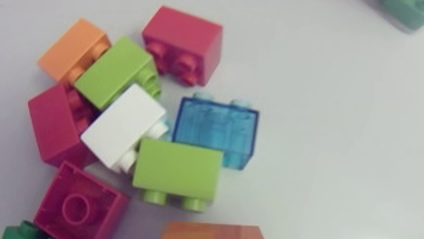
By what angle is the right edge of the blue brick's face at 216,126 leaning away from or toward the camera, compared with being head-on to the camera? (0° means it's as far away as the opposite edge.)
1 degree away from the camera
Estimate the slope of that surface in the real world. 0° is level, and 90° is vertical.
4 degrees
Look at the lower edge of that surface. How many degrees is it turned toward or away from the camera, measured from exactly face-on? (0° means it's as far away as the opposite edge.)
15 degrees toward the camera
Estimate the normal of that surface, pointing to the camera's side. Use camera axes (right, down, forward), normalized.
[0.01, -0.27, -0.96]
